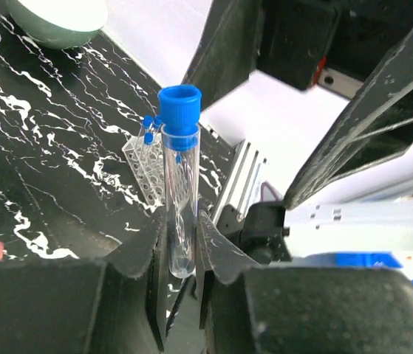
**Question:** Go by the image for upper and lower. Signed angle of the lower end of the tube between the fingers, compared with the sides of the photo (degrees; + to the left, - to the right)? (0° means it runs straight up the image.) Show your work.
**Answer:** Ends: lower <182, 278>; upper <180, 85>
Result: -1

